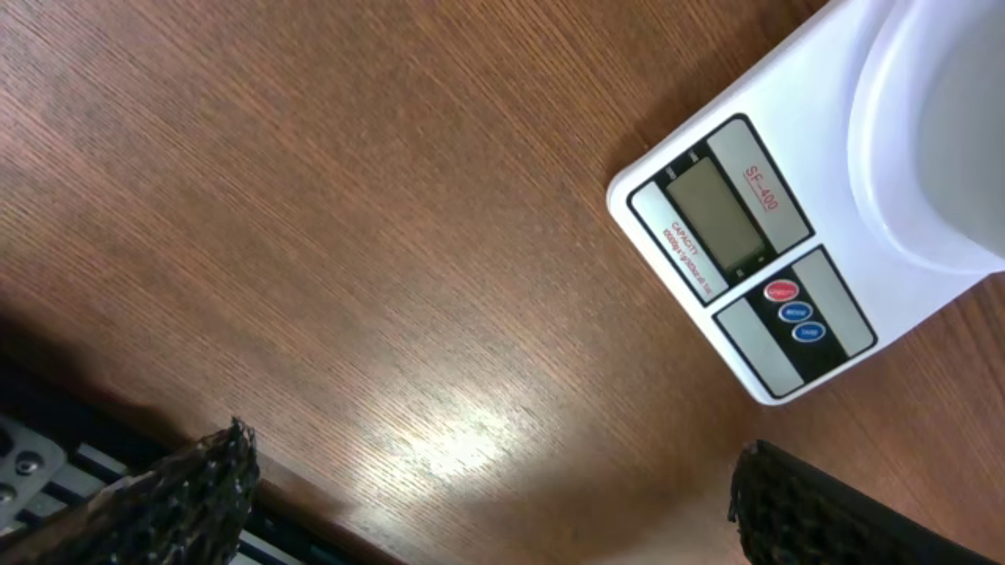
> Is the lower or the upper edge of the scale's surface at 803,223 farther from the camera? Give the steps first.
Normal (right, down, forward): (0.04, 0.43, -0.90)
Result: Lower
